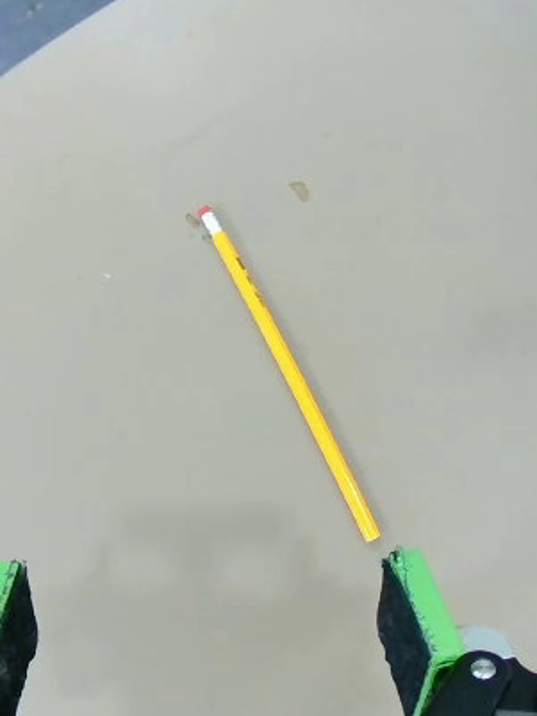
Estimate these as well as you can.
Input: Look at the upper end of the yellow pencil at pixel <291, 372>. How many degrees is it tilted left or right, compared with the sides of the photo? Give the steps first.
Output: Ends: upper <203, 207>; lower <374, 539>
Result: left by 27 deg
